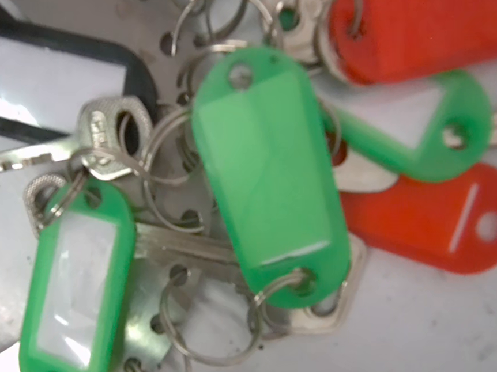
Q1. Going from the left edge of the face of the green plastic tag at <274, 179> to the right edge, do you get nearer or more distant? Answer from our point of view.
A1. more distant

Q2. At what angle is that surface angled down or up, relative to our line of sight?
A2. up by 1 degree

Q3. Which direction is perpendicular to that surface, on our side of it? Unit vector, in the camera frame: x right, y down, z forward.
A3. (0.10, -0.01, -1.00)

